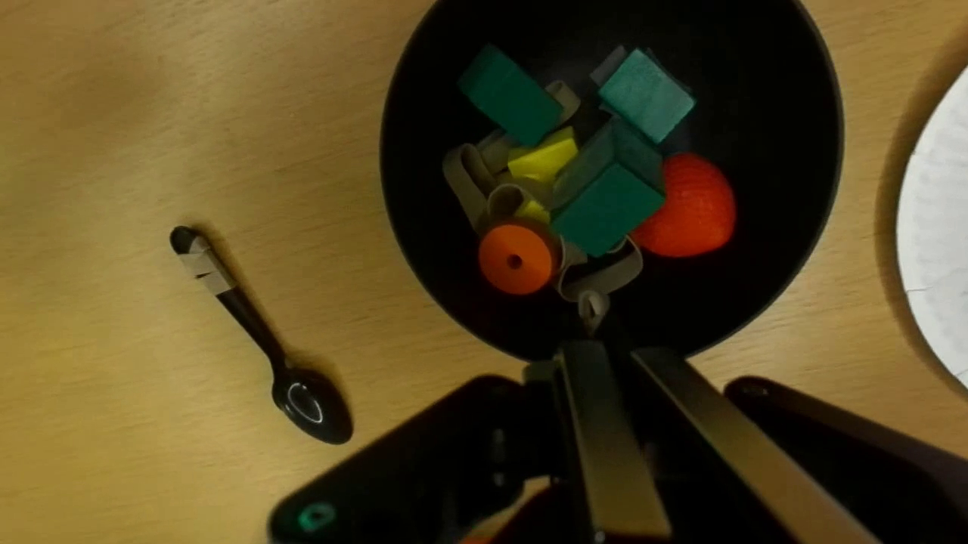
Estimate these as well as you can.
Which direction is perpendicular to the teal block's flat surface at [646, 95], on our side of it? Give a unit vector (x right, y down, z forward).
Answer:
x=-0.19, y=0.20, z=-0.96
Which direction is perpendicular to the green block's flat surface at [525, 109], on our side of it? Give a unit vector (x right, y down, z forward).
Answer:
x=0.23, y=0.56, z=-0.80
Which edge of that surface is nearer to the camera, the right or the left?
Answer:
Left
